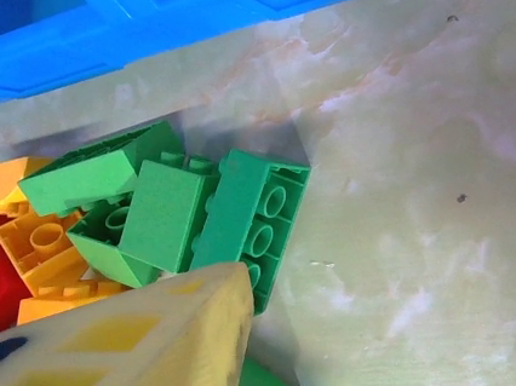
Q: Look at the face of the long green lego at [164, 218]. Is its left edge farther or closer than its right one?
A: Farther
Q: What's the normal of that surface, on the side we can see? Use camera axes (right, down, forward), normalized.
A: [-0.56, -0.03, -0.83]
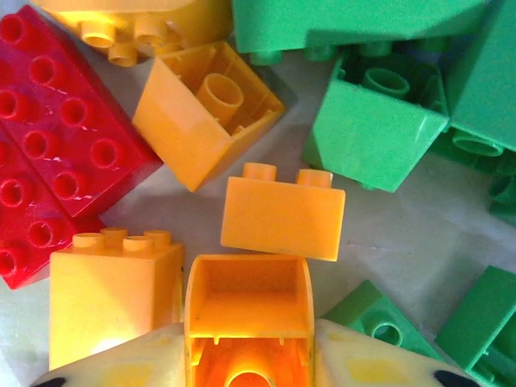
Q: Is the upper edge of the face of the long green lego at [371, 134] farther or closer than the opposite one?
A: Closer
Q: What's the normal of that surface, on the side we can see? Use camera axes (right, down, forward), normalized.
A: [-0.26, 0.64, -0.72]
